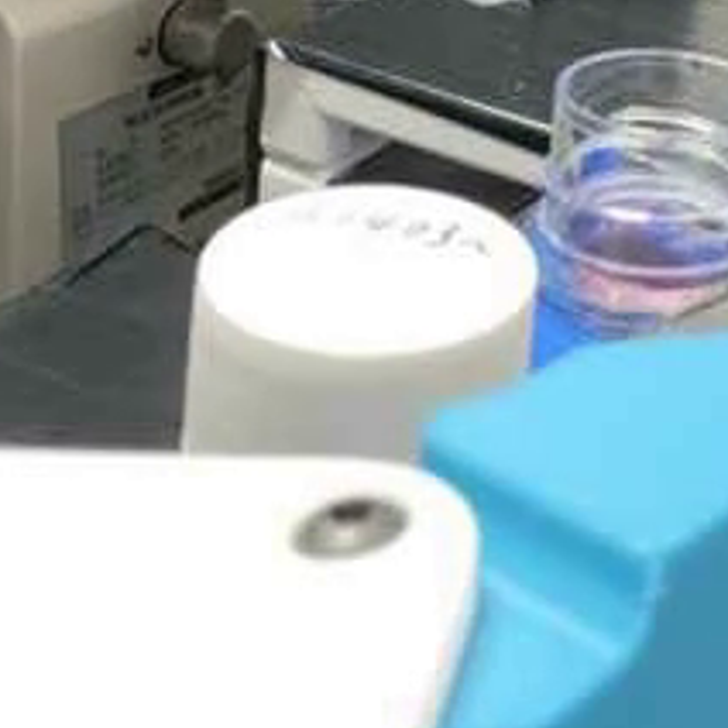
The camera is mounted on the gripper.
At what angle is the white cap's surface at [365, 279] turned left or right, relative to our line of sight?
Right by 6°
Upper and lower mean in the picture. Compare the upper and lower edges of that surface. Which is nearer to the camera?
Lower
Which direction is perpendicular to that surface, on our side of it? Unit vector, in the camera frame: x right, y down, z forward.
(0.05, -0.78, -0.63)
